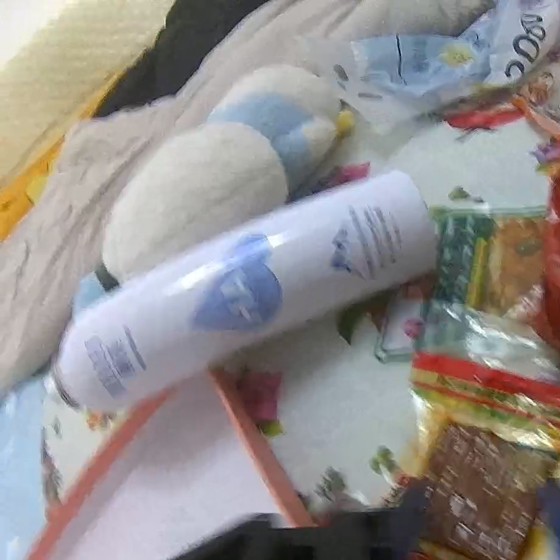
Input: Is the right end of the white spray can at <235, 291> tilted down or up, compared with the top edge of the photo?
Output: Up
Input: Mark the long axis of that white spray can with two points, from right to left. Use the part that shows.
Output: <429, 213> and <58, 392>
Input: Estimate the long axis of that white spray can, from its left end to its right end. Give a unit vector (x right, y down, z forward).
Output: x=0.92, y=-0.38, z=-0.04
